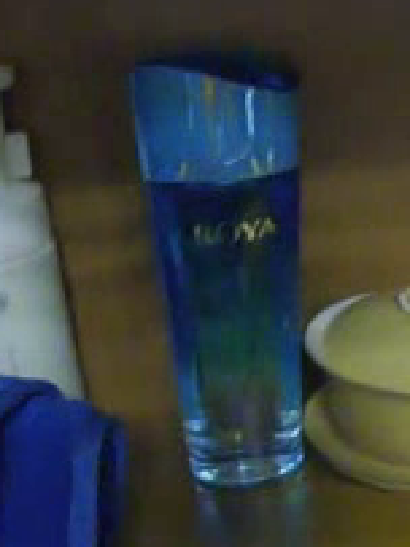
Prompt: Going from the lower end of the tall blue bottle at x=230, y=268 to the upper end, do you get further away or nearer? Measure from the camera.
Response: Nearer.

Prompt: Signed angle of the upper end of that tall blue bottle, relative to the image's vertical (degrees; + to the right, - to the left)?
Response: -6

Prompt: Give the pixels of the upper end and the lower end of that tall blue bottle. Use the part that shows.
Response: x=212, y=54 and x=253, y=483

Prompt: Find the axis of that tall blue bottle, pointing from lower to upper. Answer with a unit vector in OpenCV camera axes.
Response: (-0.10, -0.88, -0.47)

